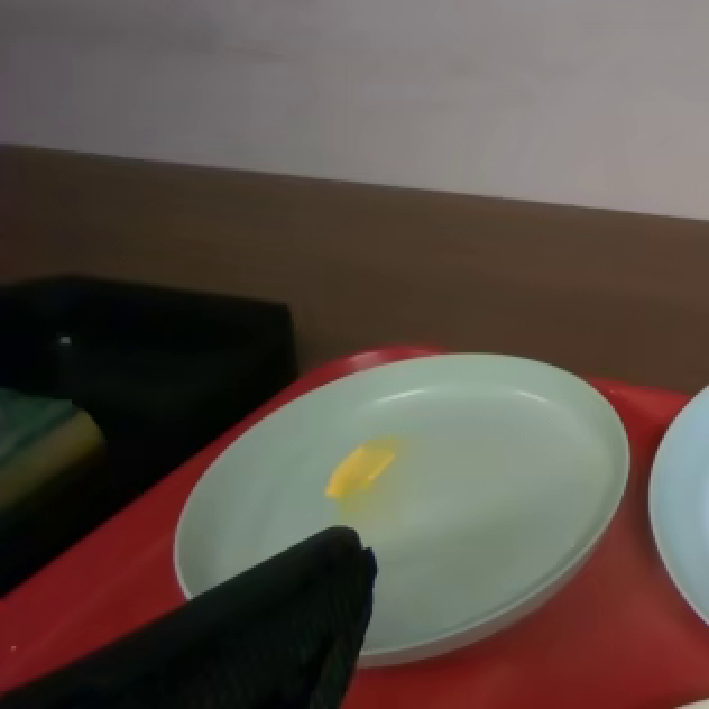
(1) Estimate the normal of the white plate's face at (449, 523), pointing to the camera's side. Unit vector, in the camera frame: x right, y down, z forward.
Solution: x=-0.22, y=-0.82, z=-0.53
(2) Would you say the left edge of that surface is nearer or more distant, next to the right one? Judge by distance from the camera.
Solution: More distant
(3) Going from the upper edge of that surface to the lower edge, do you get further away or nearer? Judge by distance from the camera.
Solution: Nearer
